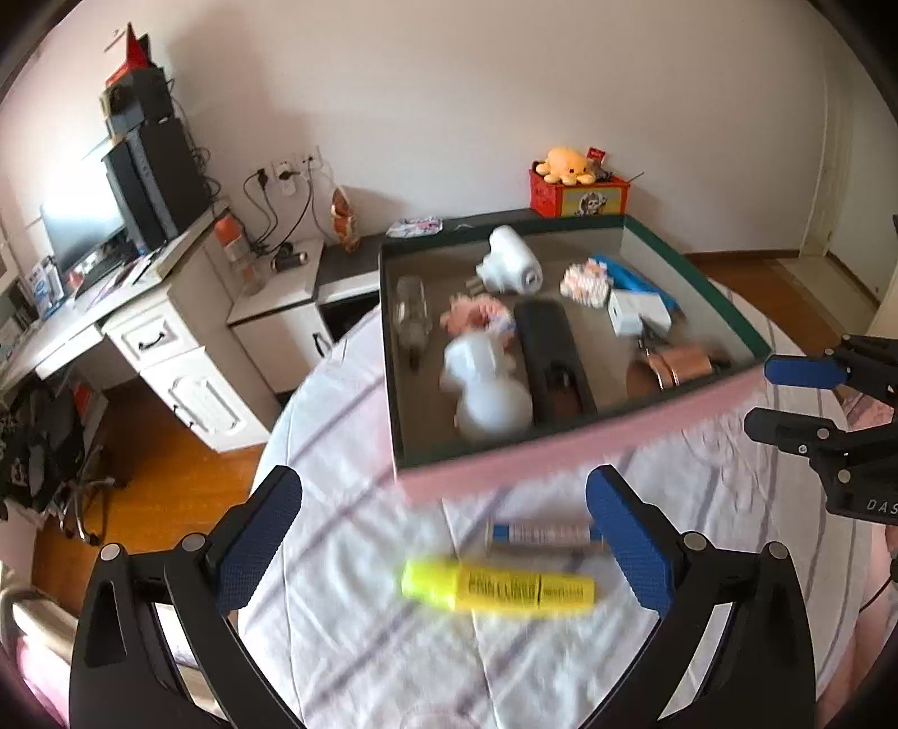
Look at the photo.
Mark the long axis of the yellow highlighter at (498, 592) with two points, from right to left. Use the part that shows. (595, 599) and (402, 575)
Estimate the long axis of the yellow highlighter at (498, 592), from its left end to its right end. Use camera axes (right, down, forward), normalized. [0.98, 0.10, -0.18]
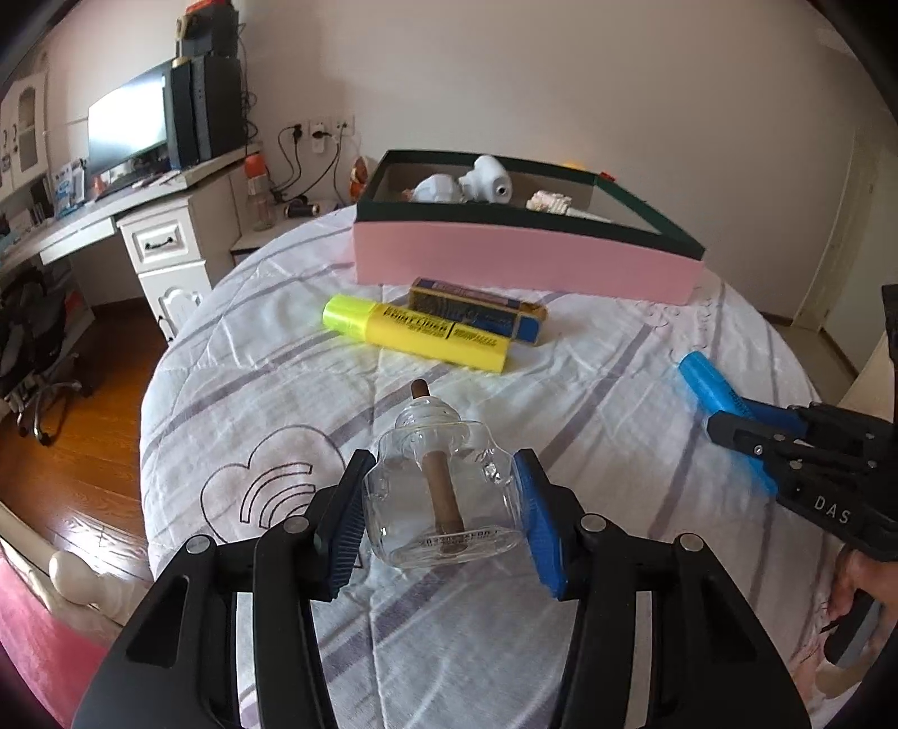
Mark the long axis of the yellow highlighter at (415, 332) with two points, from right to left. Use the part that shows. (507, 358) and (324, 308)
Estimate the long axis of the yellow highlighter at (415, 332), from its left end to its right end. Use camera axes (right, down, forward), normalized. [0.96, 0.27, -0.11]
